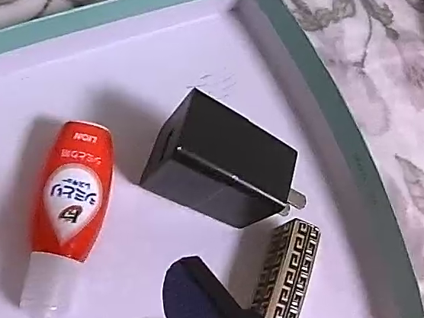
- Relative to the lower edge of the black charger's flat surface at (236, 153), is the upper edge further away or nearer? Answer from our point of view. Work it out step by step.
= Normal (right, down, forward): x=0.46, y=-0.28, z=-0.85
Result: Further away.
